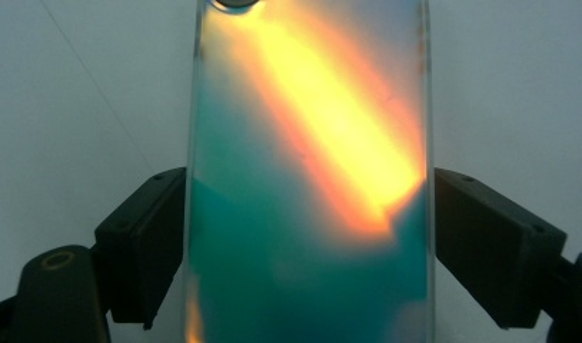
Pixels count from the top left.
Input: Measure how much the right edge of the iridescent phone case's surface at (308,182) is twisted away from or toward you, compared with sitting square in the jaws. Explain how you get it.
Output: Normal (right, down, forward): x=0.04, y=-0.13, z=-0.99
Line between the fingertips: x=1.00, y=0.01, z=0.05
Result: 0 degrees
